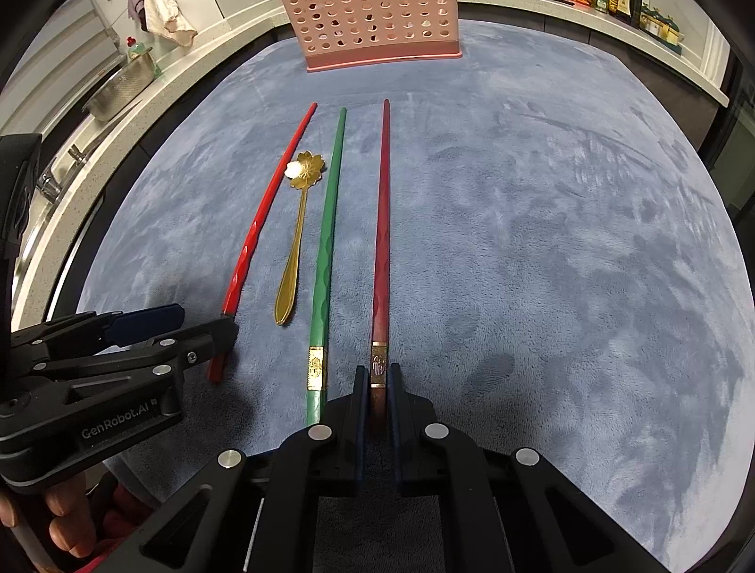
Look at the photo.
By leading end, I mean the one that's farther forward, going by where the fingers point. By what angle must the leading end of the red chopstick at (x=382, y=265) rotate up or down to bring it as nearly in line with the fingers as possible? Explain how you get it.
Ends: upper (x=386, y=99); lower (x=377, y=432)
Axis, lower to upper (right, down, forward): [0.03, -0.90, 0.43]
Fingers: [0.00, -0.20, 0.98]
Result: turn it down by 53°
